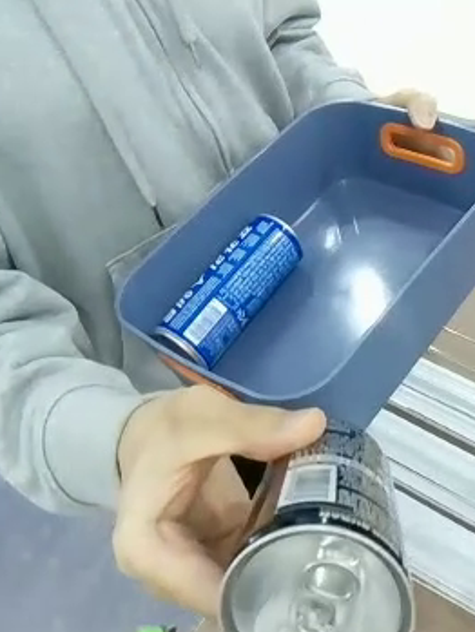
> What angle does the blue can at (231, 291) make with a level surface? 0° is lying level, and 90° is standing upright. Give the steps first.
Ends: upper (287, 226); lower (177, 357)
Axis, lower to upper (right, down, forward): [0.59, -0.73, 0.35]
Up: [-0.31, -0.60, -0.74]
Result: 1°.
